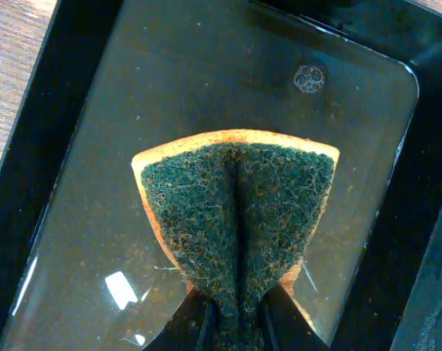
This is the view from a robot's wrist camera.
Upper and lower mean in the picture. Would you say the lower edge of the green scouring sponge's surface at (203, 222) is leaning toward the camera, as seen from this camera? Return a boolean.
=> true
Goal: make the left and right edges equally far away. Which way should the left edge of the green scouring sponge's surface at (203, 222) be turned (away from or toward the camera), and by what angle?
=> turn it toward the camera by 4 degrees
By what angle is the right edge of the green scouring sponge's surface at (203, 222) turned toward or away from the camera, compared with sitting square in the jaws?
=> away by 2 degrees
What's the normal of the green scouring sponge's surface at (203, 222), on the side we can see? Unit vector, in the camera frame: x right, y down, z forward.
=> [-0.01, -0.34, -0.94]
